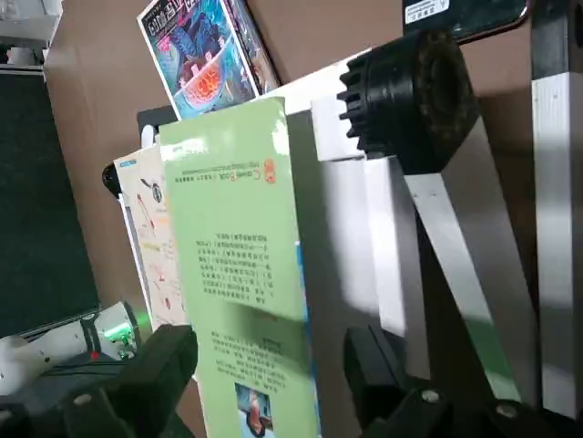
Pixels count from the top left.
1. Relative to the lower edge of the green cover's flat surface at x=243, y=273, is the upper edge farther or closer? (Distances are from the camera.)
closer
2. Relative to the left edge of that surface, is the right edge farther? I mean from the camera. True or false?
false
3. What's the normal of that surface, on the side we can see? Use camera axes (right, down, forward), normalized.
(-0.58, 0.20, -0.79)
